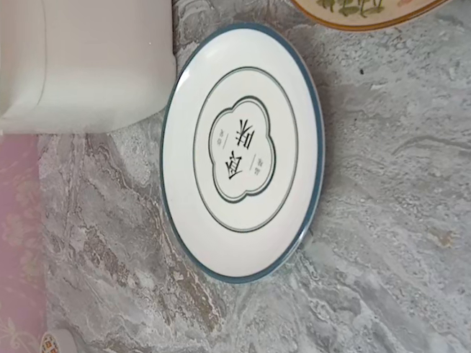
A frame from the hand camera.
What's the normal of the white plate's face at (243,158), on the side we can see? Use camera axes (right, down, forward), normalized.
(-0.74, -0.02, -0.67)
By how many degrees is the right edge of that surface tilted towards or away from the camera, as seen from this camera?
towards by 47°
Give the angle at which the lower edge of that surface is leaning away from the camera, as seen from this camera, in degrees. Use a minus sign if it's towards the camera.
-3
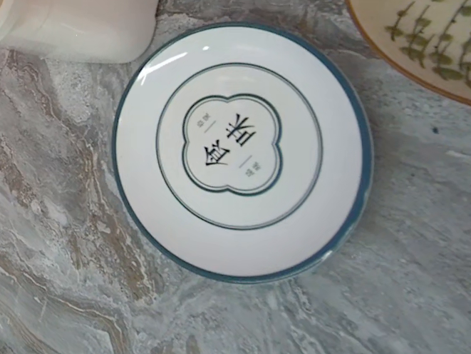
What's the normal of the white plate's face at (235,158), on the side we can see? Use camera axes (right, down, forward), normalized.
(-0.50, -0.11, -0.86)
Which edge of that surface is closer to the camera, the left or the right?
right
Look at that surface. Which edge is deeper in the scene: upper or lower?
upper
